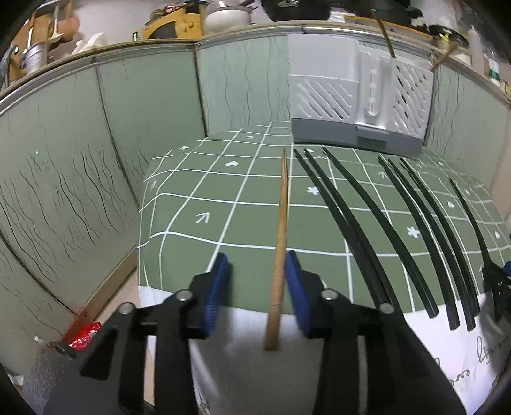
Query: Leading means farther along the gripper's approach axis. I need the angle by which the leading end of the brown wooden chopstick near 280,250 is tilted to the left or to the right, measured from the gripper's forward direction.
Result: 10 degrees right
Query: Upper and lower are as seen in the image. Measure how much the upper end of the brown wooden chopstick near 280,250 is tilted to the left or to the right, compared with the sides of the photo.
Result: 5 degrees right
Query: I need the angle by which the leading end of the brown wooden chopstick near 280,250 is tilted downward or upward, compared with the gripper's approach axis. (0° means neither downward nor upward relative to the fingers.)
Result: 26 degrees up
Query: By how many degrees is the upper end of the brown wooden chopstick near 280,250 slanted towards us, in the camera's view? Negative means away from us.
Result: -51
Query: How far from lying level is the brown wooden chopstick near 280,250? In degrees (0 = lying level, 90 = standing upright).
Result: 0 degrees
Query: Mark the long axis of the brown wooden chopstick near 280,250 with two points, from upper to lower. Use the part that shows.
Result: 285,149 and 269,350
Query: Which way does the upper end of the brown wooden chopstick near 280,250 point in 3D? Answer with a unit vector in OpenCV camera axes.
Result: x=0.14, y=-0.64, z=0.75
